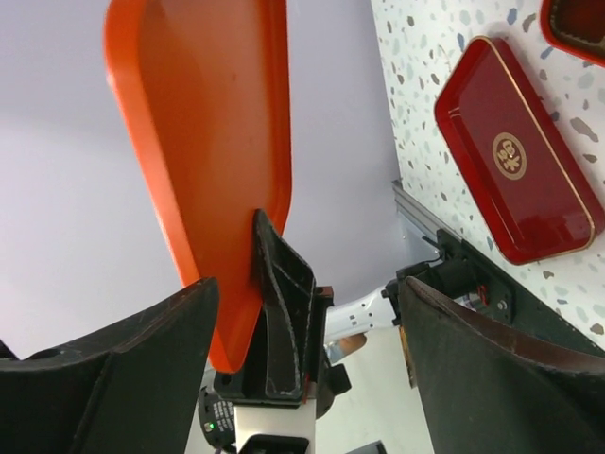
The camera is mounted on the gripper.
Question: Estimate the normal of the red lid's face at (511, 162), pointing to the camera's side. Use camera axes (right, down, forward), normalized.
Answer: x=-0.94, y=0.35, z=-0.06

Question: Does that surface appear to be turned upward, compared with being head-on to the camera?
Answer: no

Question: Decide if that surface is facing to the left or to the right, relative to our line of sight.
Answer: to the left

